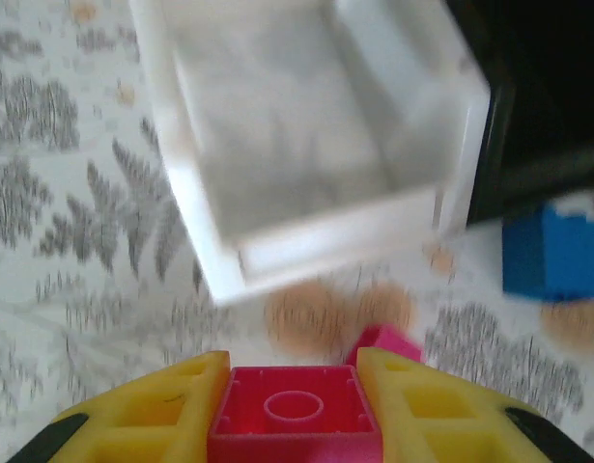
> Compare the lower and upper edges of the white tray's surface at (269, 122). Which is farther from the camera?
The upper edge
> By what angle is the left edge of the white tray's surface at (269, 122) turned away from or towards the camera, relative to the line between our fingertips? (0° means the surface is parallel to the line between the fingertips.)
Towards the camera by 5 deg
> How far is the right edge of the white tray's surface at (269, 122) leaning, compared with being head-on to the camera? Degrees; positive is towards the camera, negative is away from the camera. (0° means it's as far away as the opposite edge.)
-2
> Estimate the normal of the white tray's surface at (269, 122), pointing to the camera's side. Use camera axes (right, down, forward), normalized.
(0.10, -0.28, -0.96)
